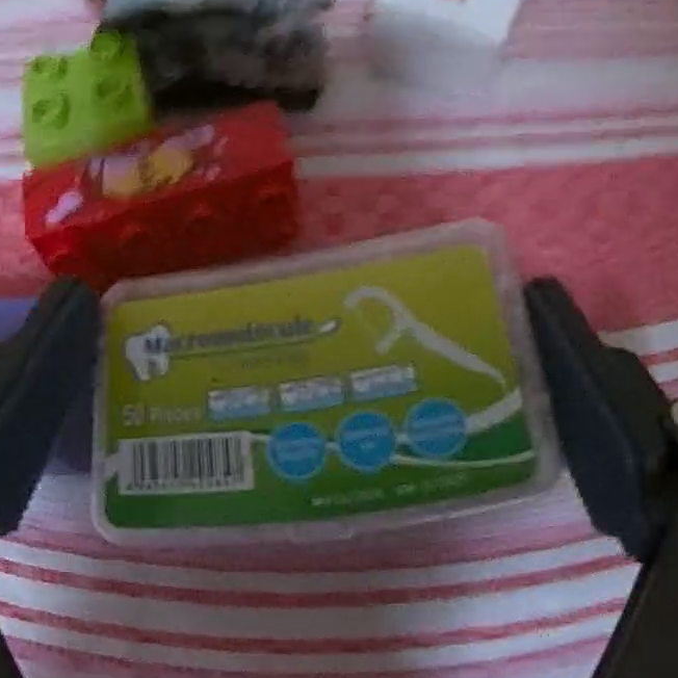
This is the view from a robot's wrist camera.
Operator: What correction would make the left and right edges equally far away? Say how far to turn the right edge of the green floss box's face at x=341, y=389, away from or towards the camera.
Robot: Turn it 5 degrees away from the camera
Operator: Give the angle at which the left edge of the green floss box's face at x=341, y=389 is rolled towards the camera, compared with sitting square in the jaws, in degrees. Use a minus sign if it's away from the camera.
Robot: -9
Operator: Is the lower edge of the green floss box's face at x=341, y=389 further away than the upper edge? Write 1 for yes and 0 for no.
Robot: 0
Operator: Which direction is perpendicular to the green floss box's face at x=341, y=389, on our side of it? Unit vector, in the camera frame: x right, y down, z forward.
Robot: x=-0.09, y=-0.33, z=-0.94
